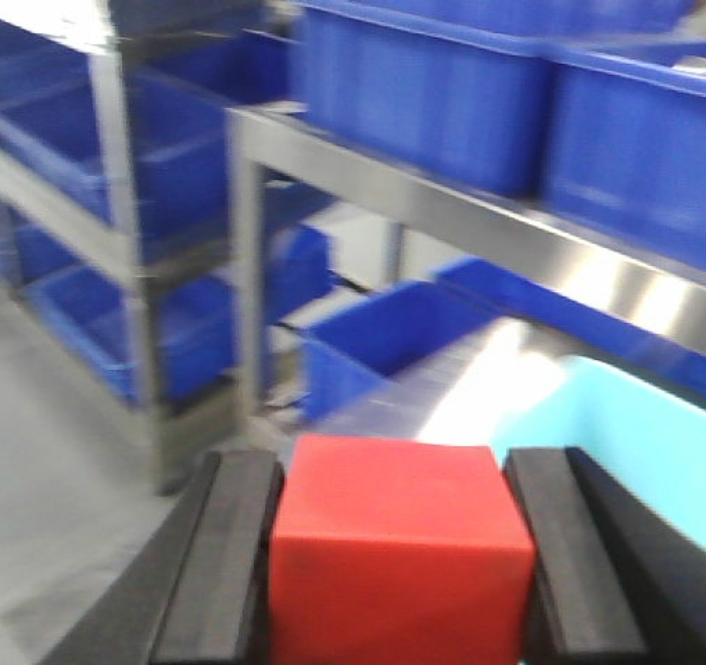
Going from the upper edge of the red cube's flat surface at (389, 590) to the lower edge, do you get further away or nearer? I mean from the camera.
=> further away
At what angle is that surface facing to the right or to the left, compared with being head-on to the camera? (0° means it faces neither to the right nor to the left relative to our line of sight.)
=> 0°
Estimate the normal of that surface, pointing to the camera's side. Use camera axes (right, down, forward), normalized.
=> [-0.05, 0.28, -0.96]
